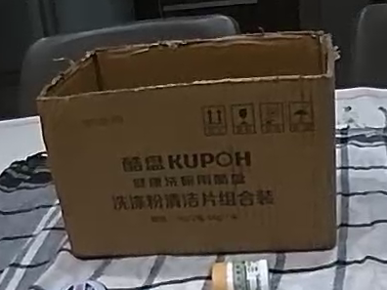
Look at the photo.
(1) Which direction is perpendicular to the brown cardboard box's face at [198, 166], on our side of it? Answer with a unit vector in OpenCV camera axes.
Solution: x=-0.19, y=0.42, z=-0.89
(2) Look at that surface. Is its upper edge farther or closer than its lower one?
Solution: Closer.
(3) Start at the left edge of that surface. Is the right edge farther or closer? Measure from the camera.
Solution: Closer.
